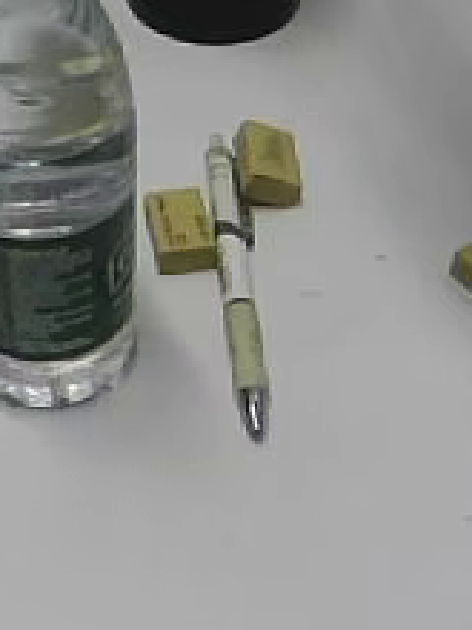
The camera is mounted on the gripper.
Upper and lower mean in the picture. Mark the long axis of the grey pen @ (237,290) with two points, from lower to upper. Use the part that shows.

(258,442) and (216,135)

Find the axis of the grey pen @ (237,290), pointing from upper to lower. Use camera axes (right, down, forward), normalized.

x=0.10, y=0.73, z=-0.68

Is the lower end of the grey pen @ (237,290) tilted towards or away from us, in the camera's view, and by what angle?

44° towards

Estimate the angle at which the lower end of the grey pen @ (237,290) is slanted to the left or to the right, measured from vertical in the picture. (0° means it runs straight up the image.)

8° right

